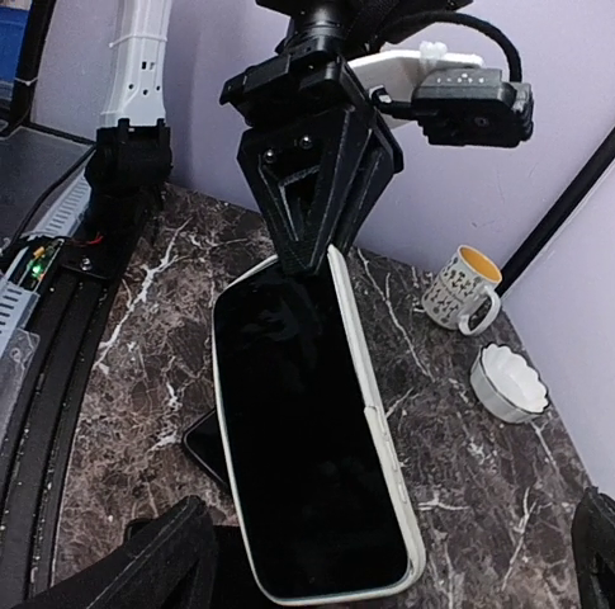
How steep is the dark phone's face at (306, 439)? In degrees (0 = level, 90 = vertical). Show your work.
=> Normal (right, down, forward): [-0.55, -0.30, -0.78]
Up: [0.40, -0.69, -0.60]
Result: 63°
